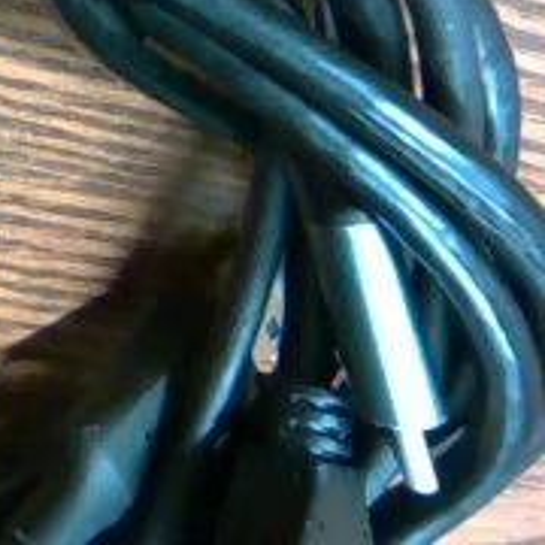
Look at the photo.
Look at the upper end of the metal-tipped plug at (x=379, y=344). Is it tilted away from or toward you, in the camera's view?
Toward.
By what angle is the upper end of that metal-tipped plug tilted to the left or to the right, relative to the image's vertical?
Left by 16°.
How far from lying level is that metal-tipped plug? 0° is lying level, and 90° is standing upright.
13°.
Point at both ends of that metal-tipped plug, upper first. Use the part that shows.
(x=341, y=210) and (x=424, y=492)
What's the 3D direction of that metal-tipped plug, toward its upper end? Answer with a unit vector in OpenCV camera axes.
[-0.16, -0.83, -0.53]
